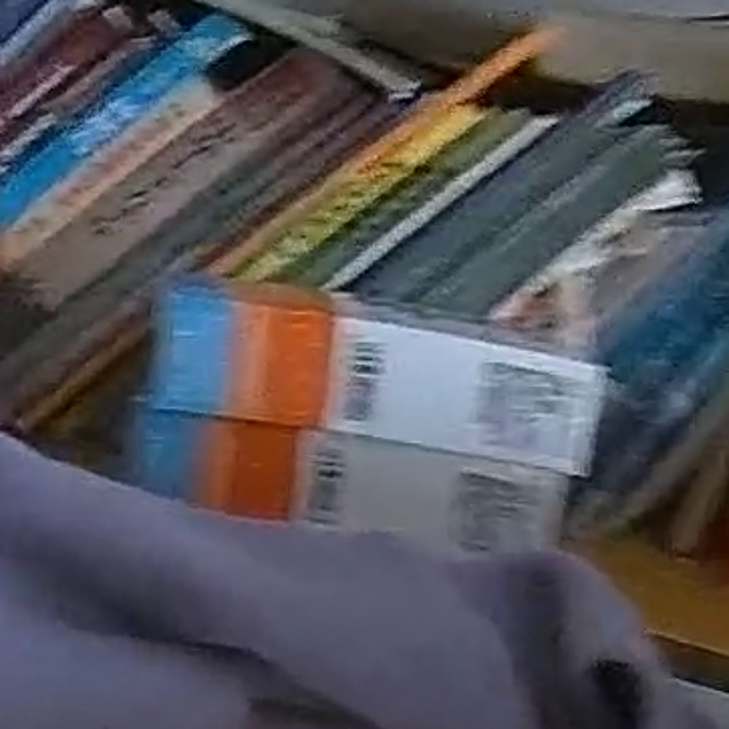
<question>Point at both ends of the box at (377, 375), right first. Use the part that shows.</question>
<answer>(599, 423) and (152, 339)</answer>
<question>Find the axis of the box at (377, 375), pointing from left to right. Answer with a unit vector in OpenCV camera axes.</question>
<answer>(0.98, 0.15, 0.15)</answer>
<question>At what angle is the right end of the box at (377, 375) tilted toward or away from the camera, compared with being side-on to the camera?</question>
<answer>10° away from the camera</answer>
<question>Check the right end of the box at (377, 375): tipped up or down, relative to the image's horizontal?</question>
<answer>Down</answer>
